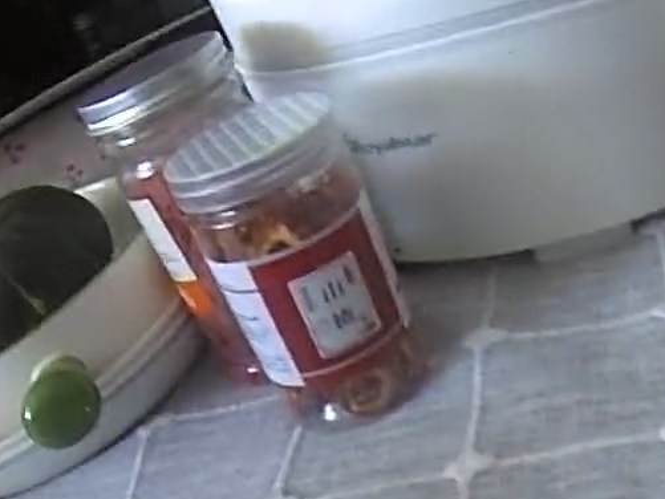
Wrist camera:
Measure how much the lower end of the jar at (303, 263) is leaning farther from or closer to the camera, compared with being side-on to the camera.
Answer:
23° farther
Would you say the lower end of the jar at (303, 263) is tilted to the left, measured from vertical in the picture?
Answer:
no
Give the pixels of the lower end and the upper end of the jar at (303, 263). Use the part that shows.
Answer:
(370, 418) and (239, 111)
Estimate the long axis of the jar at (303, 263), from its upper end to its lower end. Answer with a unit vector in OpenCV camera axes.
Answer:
(0.35, 0.86, 0.38)
